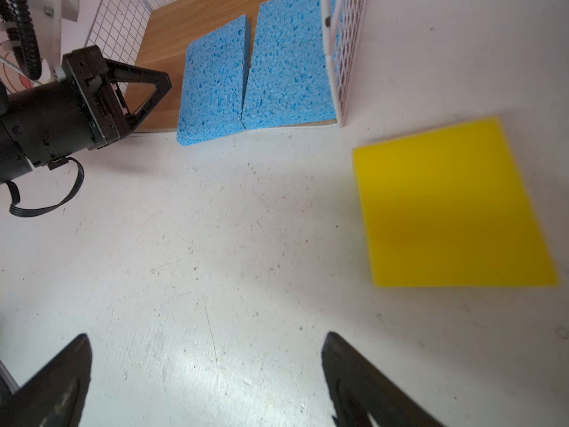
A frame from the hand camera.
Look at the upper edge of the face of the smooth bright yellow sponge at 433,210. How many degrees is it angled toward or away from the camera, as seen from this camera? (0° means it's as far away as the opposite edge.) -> Away by 16 degrees
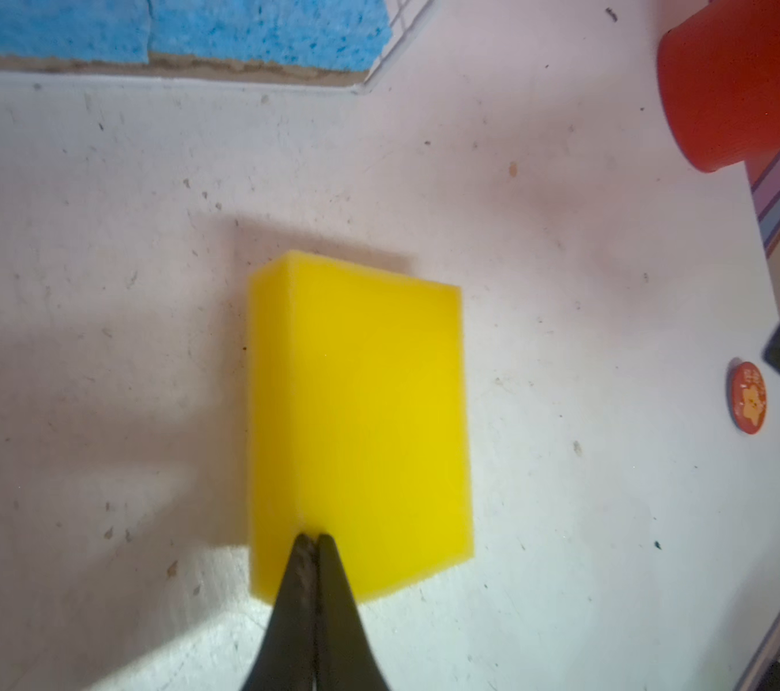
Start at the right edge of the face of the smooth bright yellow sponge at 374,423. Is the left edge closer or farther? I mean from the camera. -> Closer
